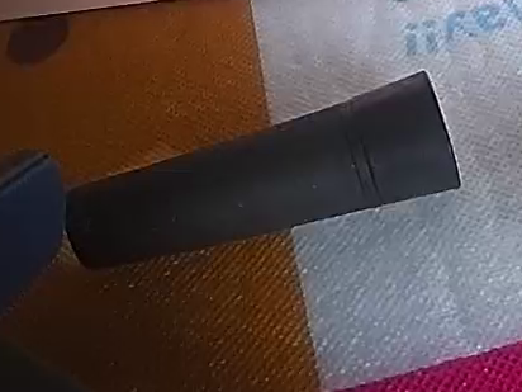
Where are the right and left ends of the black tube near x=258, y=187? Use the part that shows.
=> x=447, y=130 and x=68, y=238
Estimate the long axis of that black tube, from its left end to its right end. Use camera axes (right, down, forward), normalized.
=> x=0.90, y=-0.26, z=-0.35
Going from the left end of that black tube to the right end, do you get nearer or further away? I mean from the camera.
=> nearer
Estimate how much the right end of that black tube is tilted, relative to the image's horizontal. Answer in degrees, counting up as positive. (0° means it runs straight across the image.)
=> 16
